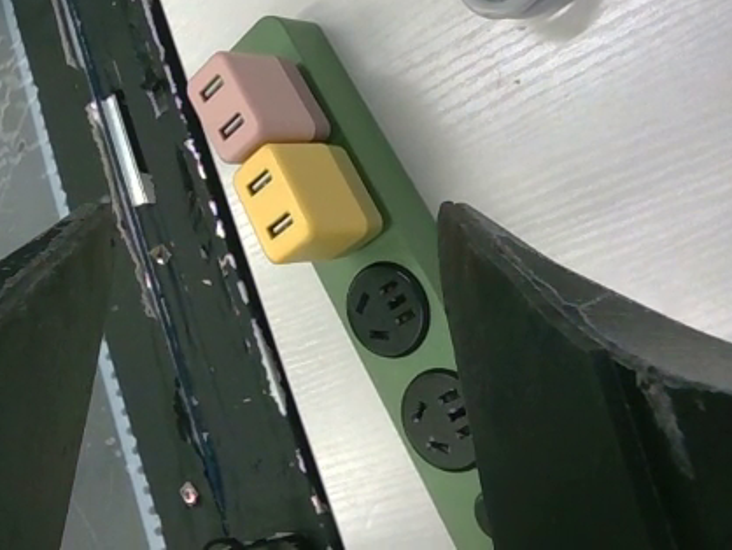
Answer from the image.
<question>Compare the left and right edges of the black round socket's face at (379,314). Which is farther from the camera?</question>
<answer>The left edge</answer>
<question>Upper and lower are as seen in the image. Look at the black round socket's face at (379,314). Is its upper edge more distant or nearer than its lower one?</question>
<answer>Nearer</answer>
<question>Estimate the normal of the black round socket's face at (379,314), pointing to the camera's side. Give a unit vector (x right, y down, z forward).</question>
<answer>(-0.53, 0.13, -0.84)</answer>
